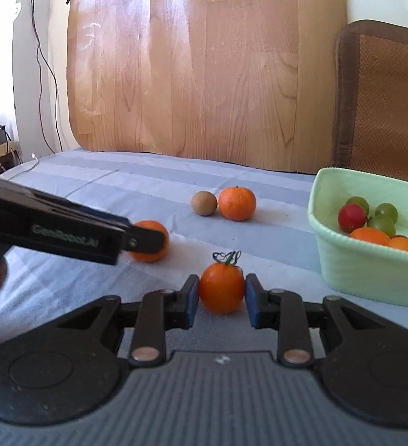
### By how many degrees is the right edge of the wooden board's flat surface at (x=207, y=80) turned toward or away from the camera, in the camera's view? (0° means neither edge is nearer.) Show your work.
Normal (right, down, forward): x=-0.46, y=0.41, z=-0.78
Result: Toward by 27°.

